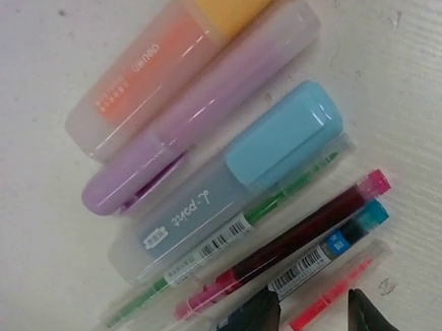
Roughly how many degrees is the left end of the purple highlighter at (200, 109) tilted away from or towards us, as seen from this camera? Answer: 19° away from us
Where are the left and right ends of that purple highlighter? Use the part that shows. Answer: (95, 215) and (308, 4)
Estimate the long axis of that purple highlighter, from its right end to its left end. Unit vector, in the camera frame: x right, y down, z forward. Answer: [-0.69, 0.64, 0.34]
